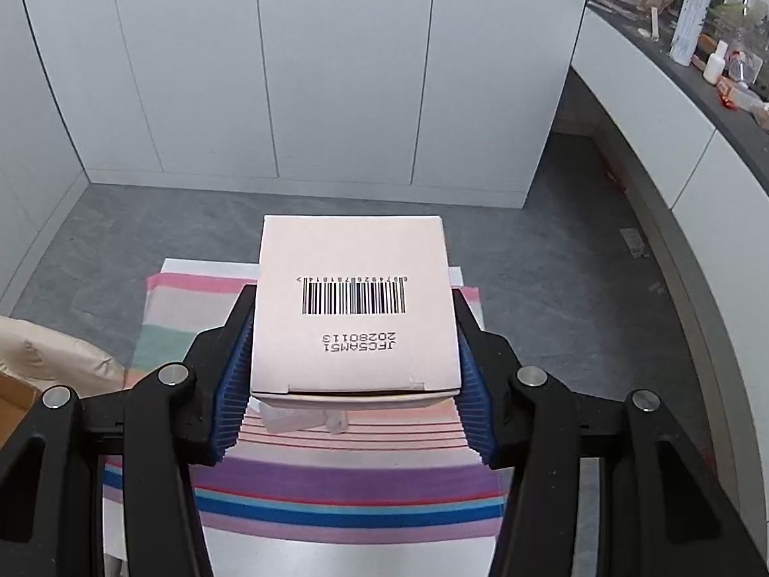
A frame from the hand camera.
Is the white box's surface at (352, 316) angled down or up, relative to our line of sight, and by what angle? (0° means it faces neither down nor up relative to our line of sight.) up by 15°
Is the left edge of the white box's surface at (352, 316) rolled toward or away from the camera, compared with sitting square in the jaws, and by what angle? 0°
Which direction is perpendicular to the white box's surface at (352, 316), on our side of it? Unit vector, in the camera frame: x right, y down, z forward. (0.08, -0.33, -0.94)
